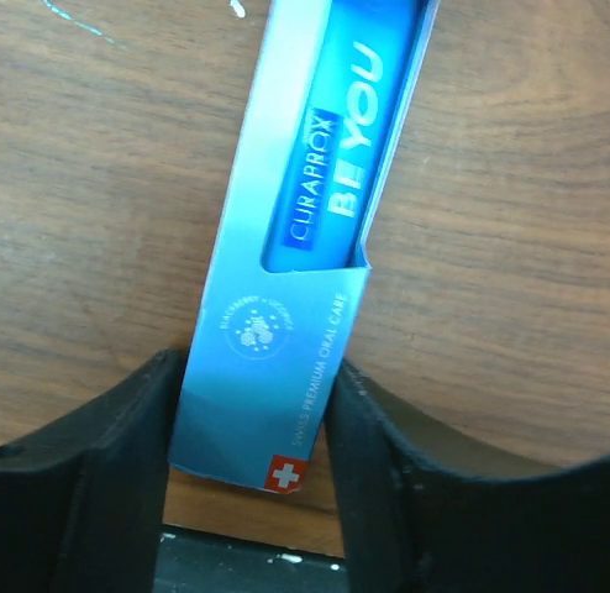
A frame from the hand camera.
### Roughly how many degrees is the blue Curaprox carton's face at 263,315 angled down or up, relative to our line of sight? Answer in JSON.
{"direction": "down", "degrees": 16}

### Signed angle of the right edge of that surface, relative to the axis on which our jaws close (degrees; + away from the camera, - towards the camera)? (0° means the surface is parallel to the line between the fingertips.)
1

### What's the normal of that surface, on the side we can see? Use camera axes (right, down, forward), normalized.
(0.11, 0.24, -0.97)

